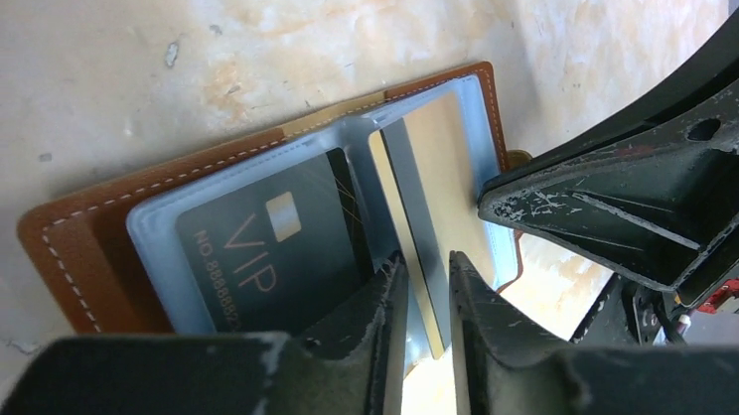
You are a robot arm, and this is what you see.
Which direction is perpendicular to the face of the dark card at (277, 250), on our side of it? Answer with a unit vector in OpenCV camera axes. [0.64, 0.09, -0.76]
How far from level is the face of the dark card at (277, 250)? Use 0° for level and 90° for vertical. 3°
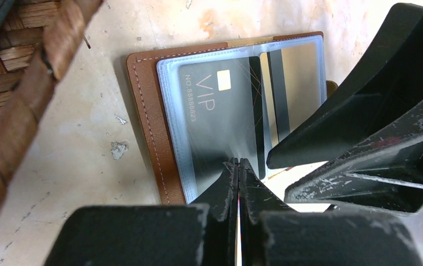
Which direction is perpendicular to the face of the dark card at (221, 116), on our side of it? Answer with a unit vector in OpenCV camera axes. [0.50, 0.16, -0.85]
